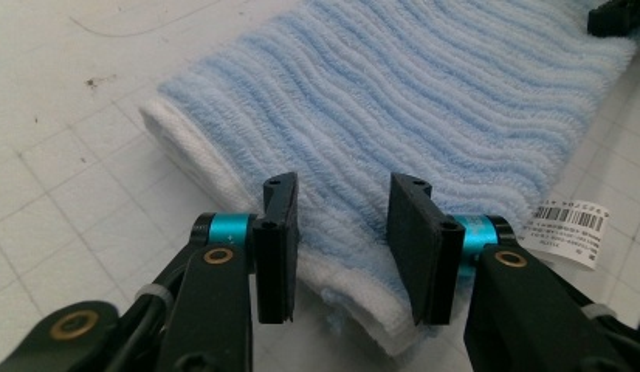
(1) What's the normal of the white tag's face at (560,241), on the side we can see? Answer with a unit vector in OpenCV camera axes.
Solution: [-0.11, -0.59, -0.80]
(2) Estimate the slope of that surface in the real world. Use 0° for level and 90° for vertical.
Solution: 12 deg
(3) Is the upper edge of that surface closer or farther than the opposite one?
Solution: Farther
